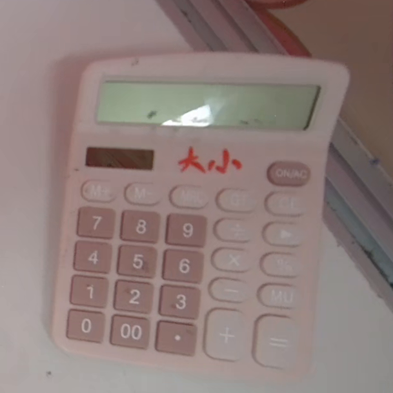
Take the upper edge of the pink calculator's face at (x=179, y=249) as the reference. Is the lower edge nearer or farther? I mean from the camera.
Nearer.
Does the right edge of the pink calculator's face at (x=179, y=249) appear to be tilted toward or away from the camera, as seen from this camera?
Away.
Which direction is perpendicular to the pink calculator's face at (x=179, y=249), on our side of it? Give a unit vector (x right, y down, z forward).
(0.35, -0.23, -0.91)
